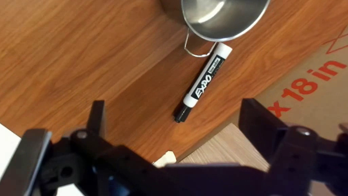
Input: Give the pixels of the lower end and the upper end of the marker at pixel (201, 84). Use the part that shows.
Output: (176, 122) and (226, 45)
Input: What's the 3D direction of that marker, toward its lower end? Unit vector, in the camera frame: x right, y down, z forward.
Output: [-0.51, 0.83, 0.23]
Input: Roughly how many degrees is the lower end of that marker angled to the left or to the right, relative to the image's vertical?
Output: To the left by 32°
